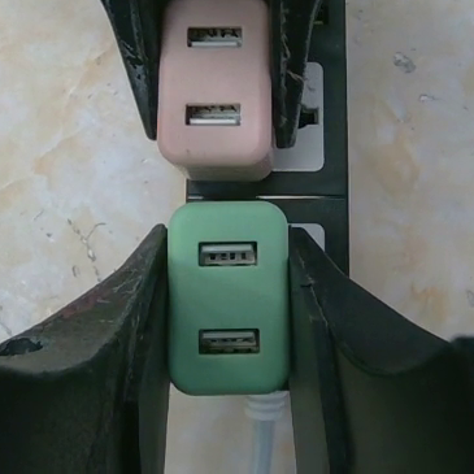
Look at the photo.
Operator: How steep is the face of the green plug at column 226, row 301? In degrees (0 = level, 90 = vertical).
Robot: 4 degrees
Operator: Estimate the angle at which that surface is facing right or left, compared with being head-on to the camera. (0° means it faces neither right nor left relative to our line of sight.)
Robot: left by 1 degree
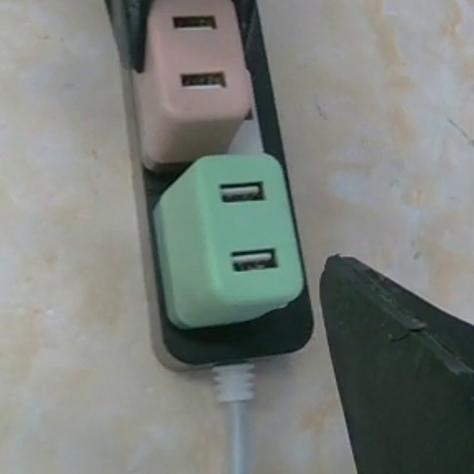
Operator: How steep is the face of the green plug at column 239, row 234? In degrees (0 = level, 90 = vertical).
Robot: 5 degrees
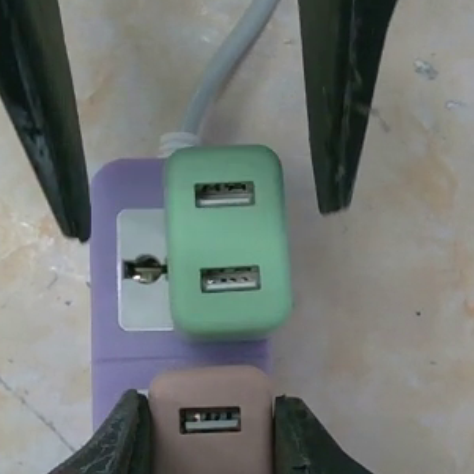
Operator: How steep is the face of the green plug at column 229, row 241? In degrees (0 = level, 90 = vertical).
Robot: 2 degrees
